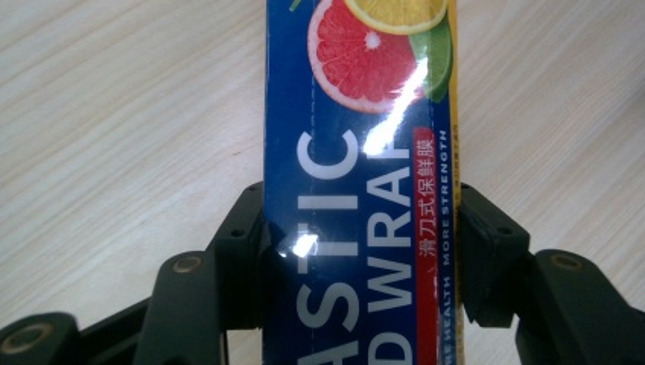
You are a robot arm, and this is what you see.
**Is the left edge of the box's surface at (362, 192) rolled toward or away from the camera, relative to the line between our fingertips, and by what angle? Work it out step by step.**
Normal (right, down, forward): x=0.00, y=-0.10, z=-1.00
Line between the fingertips: x=1.00, y=0.01, z=0.00
Result: 0 degrees

